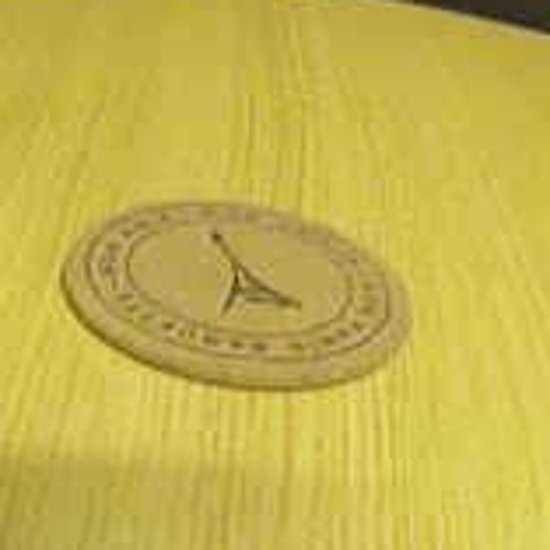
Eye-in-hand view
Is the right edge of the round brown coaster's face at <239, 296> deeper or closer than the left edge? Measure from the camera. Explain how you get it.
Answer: Normal (right, down, forward): (0.17, -0.81, -0.56)
Result: deeper
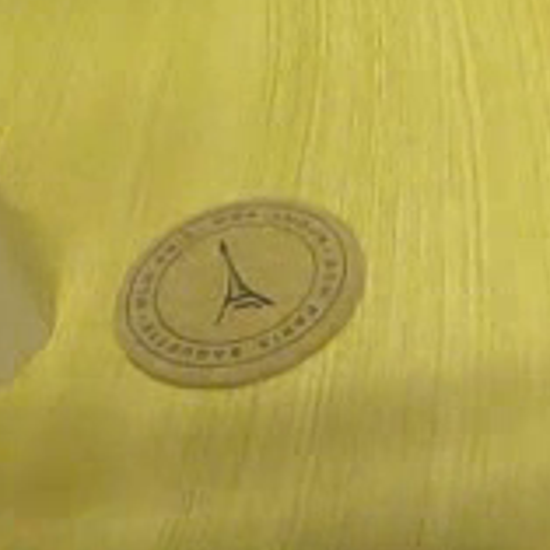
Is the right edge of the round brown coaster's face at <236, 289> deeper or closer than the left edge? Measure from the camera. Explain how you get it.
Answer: Normal (right, down, forward): (-0.25, -0.62, -0.74)
Result: closer
